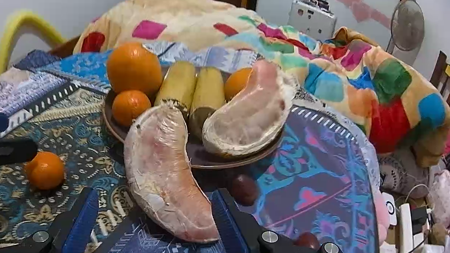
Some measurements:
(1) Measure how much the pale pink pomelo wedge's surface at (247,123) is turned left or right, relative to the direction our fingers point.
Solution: left by 4 degrees
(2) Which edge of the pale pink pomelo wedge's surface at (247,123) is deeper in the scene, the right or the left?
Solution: right
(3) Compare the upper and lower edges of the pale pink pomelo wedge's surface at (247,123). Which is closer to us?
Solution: lower
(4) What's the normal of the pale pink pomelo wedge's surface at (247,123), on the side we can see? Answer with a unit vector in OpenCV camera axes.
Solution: (0.24, -0.28, -0.93)
